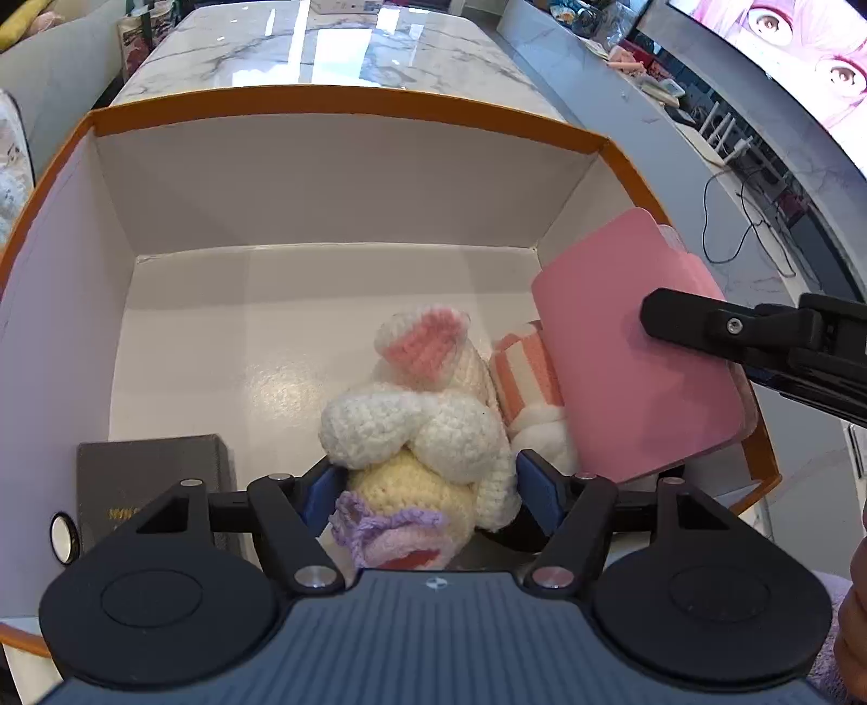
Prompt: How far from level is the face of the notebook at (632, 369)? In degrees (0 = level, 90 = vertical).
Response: 66 deg

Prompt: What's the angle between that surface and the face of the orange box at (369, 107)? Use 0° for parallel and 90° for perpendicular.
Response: 86 deg

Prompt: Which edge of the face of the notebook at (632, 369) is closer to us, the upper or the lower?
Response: lower

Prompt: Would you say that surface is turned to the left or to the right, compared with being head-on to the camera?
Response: left

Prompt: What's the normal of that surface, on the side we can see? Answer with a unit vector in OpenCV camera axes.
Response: x=-0.77, y=-0.21, z=-0.61

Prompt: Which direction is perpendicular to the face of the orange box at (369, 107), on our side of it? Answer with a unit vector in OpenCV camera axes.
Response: x=0.23, y=0.85, z=-0.47

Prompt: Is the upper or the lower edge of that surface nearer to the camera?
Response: upper

